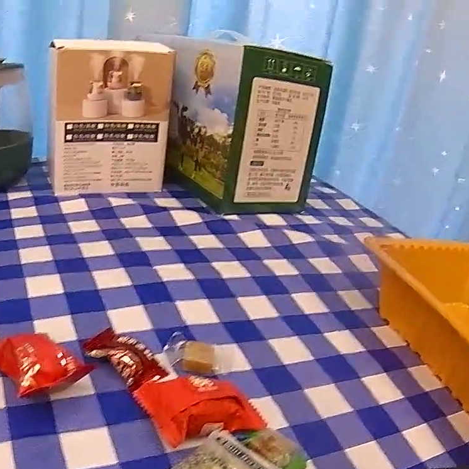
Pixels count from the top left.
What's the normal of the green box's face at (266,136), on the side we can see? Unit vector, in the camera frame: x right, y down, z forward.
[0.49, 0.43, -0.75]
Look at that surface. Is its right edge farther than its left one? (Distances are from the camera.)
Yes.
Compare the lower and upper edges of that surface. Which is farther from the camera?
Lower.
